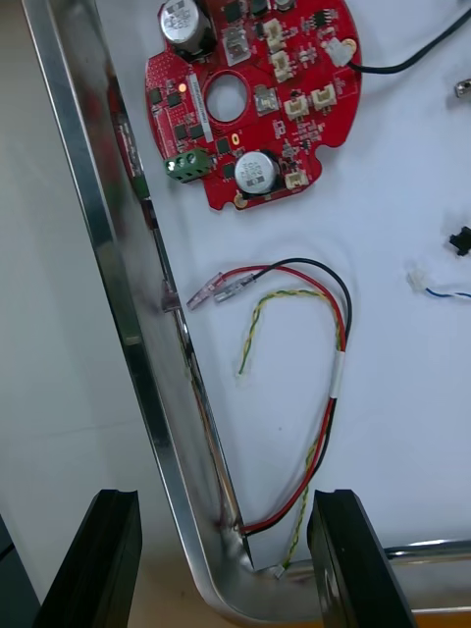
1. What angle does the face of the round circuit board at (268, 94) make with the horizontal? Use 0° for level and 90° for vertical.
10°.
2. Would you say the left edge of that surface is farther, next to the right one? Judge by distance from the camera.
Yes.
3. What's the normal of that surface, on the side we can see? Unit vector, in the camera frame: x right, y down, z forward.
(-0.28, 0.28, -0.92)
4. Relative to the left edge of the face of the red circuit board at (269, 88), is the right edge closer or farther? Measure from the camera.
Closer.
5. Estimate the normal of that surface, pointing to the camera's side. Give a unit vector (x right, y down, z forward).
(-0.28, 0.28, -0.92)
